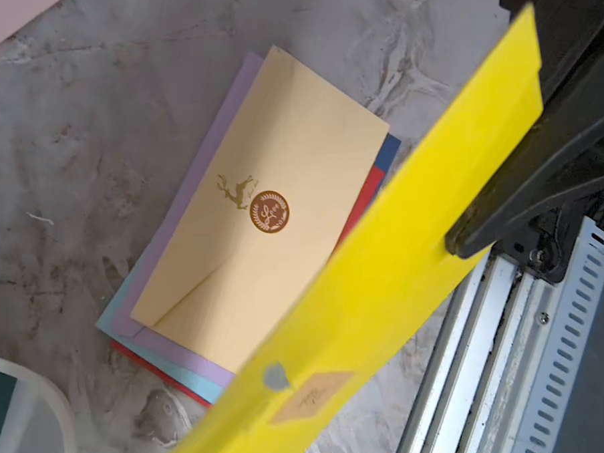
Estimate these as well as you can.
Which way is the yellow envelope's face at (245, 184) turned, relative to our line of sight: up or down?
up

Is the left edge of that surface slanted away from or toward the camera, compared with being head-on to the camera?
toward

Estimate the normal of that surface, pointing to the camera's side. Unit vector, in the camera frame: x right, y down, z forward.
x=0.32, y=-0.19, z=-0.93

